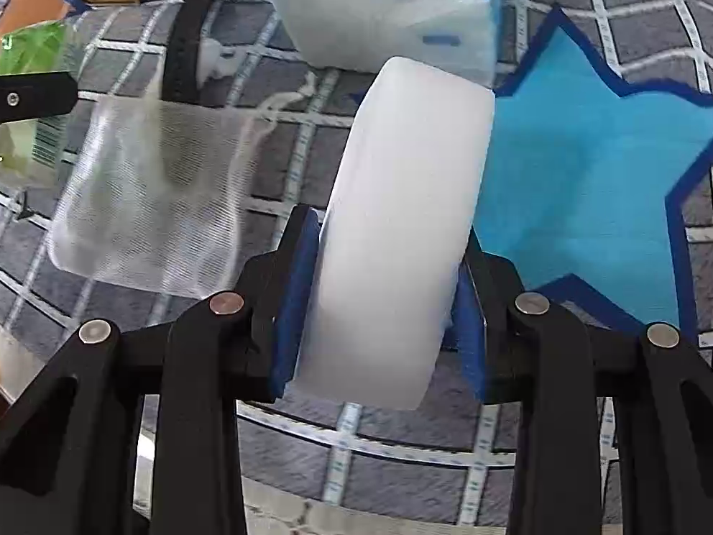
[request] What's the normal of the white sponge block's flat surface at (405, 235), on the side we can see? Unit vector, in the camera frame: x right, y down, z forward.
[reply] [0.06, 0.12, -0.99]
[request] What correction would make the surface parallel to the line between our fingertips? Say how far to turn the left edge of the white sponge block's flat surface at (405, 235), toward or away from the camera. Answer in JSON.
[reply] {"turn": "away", "degrees": 6}
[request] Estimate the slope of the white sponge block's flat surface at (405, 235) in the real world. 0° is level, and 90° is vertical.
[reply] 26°.
